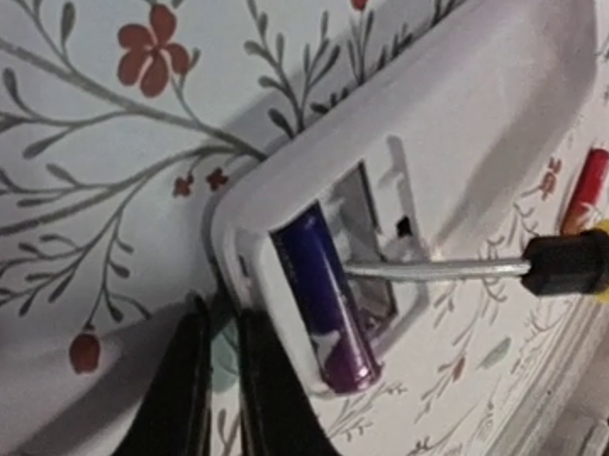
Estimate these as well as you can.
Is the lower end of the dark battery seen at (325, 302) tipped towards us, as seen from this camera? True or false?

False.

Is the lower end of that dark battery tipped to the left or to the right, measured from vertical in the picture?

Right.

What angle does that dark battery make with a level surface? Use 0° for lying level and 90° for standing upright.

8 degrees.

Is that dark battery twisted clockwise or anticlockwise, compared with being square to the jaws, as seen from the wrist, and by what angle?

19 degrees anticlockwise.

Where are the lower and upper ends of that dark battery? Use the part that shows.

(356, 392) and (293, 211)

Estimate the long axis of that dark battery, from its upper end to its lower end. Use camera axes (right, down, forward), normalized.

[0.28, 0.81, 0.52]

